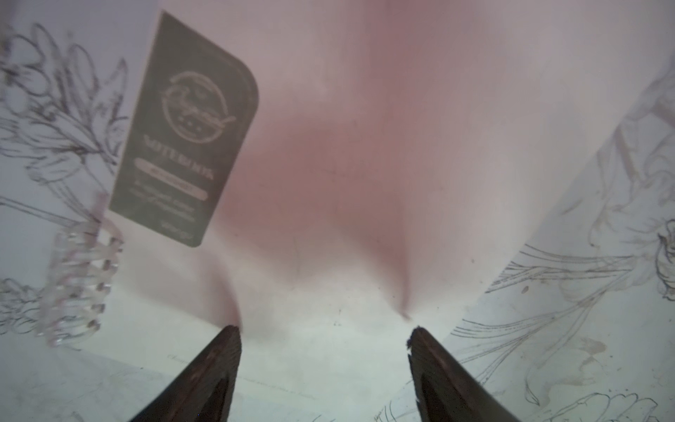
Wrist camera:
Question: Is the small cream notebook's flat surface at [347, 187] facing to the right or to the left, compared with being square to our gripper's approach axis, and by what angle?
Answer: 7° to the right

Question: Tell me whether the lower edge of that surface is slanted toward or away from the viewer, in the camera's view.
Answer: Away from the viewer

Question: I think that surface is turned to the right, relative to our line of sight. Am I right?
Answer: Yes

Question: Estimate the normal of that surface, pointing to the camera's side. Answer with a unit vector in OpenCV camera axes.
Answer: [0.16, 0.38, -0.91]

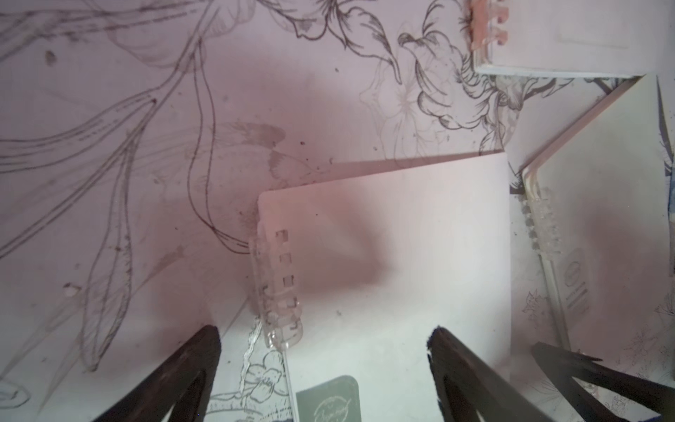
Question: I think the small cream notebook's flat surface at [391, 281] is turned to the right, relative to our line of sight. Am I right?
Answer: Yes

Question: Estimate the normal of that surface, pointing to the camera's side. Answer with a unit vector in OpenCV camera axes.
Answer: [0.37, 0.13, -0.92]

